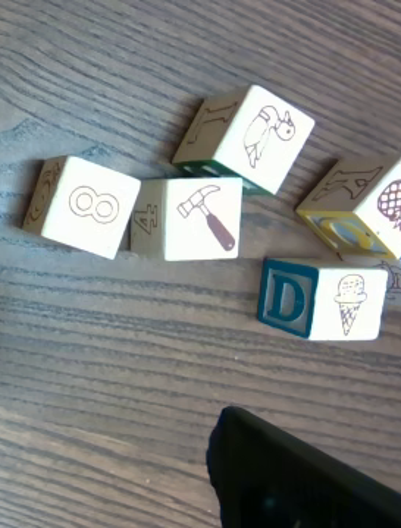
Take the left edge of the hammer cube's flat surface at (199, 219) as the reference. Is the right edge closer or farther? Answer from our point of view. Farther.
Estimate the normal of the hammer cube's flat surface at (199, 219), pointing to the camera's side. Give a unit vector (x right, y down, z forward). [0.54, 0.15, -0.83]
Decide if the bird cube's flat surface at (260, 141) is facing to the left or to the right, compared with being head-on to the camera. Right.
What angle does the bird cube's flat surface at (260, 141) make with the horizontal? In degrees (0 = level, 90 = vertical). 0°.
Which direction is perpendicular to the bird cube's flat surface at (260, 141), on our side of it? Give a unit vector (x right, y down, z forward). [0.54, 0.14, -0.83]
